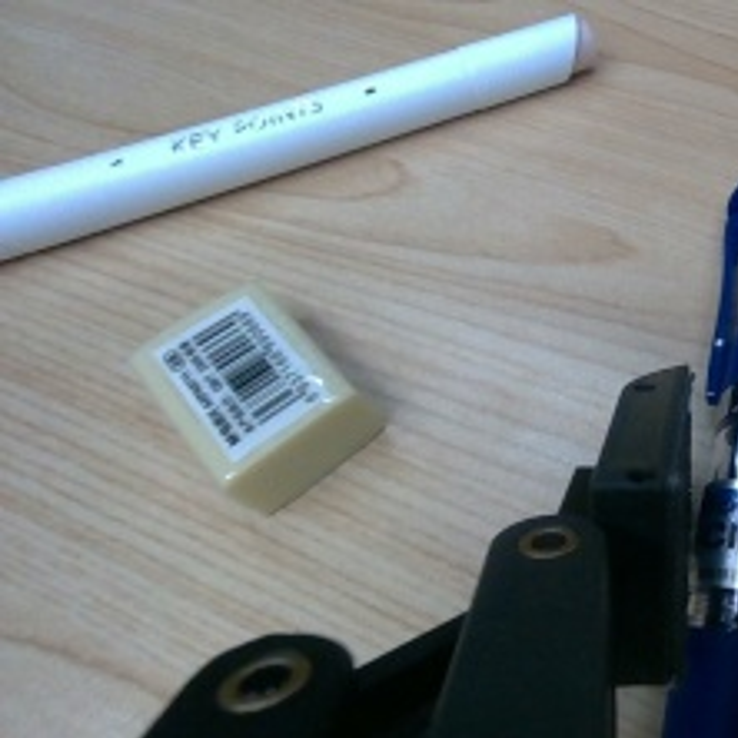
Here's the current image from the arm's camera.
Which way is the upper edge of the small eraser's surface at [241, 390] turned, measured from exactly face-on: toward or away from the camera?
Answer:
away
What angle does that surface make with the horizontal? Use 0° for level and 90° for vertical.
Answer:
1°
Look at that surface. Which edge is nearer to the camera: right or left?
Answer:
right
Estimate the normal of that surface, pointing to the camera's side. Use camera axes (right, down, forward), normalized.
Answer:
[-0.39, -0.52, -0.76]
